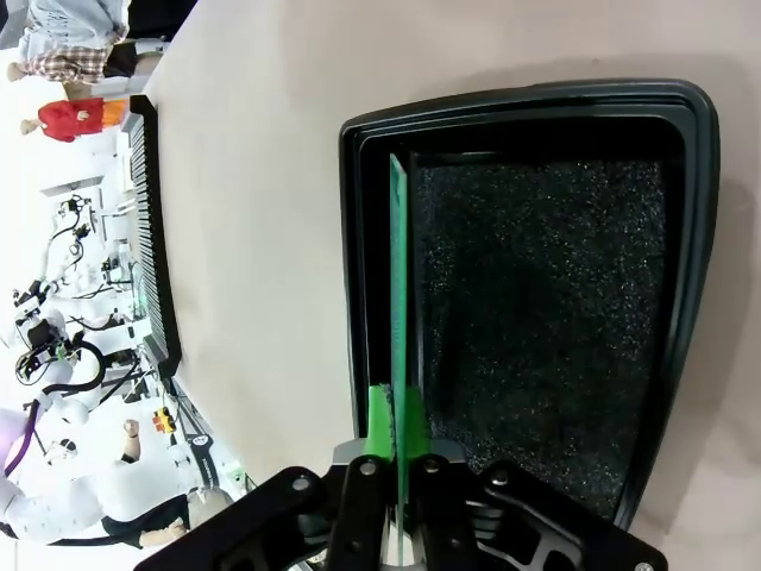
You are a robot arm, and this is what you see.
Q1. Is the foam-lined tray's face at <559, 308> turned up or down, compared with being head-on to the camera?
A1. down

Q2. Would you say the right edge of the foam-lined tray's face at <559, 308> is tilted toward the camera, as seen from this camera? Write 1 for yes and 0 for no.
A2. 1

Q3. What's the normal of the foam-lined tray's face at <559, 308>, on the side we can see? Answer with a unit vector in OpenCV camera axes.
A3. [-0.77, 0.18, -0.62]

